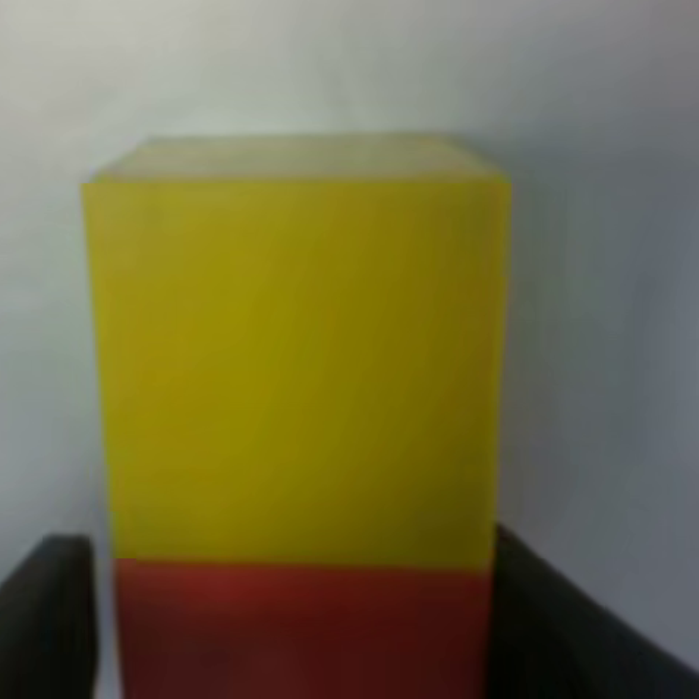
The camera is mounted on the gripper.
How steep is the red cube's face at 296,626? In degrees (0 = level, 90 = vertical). 9°
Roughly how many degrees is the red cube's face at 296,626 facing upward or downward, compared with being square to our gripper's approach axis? Down by 3°
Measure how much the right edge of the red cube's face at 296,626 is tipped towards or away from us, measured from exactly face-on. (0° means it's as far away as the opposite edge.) 0°
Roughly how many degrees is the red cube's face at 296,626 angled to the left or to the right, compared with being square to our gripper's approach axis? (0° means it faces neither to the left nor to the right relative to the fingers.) Left by 5°
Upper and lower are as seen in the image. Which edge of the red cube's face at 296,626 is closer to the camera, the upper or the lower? Upper
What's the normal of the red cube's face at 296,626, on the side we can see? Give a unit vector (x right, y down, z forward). (0.06, 0.44, -0.90)
